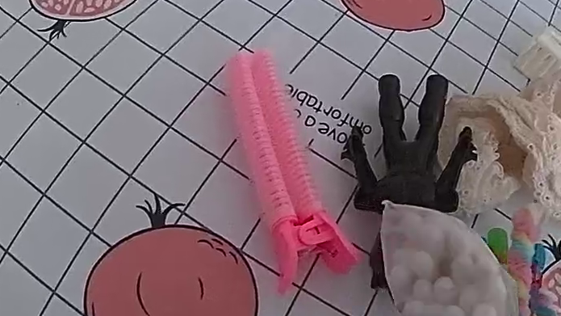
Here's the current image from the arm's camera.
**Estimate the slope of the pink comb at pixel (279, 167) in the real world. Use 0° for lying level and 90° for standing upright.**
0 degrees.

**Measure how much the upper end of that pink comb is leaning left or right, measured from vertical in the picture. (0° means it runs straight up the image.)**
Left by 18 degrees.

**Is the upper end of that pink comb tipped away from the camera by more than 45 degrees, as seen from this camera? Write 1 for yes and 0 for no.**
0

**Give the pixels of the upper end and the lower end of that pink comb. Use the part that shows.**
(245, 50) and (319, 282)

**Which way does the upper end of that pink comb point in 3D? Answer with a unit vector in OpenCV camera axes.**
[-0.29, -0.86, 0.42]

